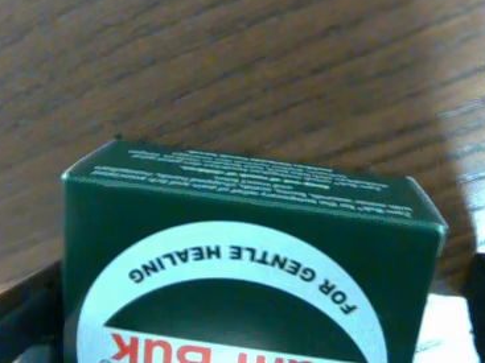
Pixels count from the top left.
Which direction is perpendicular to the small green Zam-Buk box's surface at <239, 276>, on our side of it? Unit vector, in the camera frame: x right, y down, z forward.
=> x=-0.11, y=0.31, z=-0.94
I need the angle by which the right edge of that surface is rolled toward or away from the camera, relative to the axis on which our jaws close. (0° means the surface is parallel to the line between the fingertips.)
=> 3° toward the camera
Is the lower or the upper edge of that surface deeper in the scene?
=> The lower edge
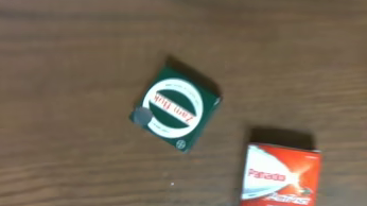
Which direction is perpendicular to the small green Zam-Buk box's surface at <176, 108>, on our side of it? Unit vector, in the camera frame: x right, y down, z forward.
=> x=-0.22, y=-0.09, z=-0.97
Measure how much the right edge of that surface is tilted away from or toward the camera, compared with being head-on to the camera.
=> 14° toward the camera
